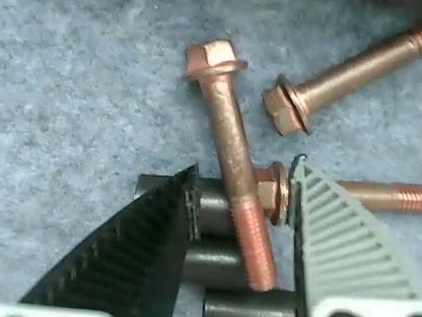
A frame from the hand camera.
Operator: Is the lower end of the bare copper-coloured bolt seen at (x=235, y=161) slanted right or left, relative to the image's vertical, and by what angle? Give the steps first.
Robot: Ends: lower (x=264, y=290); upper (x=208, y=41)
Result: right by 13 degrees
